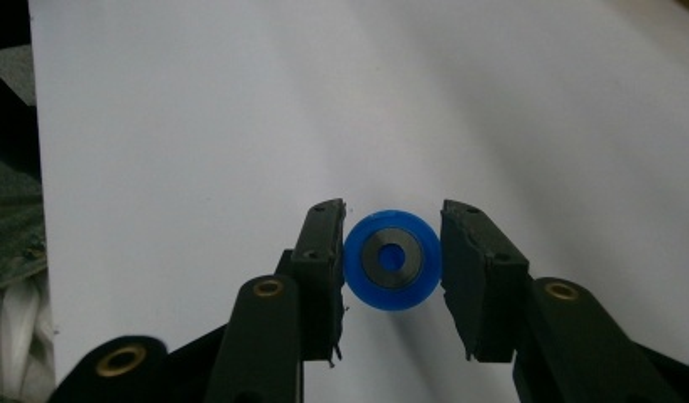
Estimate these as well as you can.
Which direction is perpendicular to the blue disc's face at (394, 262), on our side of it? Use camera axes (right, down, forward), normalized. (-0.09, -0.12, -0.99)
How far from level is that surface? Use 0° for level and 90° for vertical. 16 degrees.
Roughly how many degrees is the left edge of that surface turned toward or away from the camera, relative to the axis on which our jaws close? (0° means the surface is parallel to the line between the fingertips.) 4 degrees away.
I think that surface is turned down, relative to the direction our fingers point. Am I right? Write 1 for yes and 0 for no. 0
